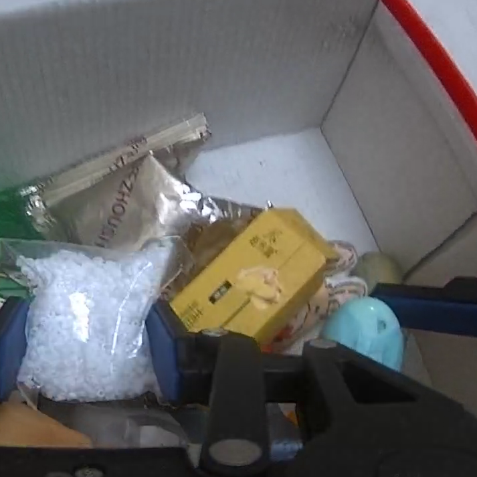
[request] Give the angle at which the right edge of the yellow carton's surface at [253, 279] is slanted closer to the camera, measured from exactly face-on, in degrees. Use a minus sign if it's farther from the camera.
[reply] 2
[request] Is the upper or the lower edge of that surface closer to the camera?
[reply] Lower
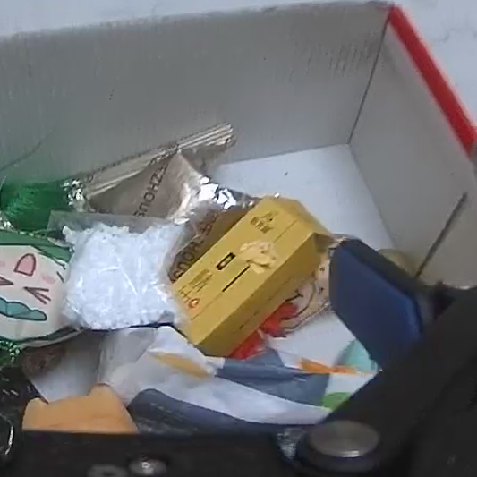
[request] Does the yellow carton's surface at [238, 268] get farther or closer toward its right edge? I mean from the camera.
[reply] Closer
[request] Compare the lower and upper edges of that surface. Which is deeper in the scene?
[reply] Upper
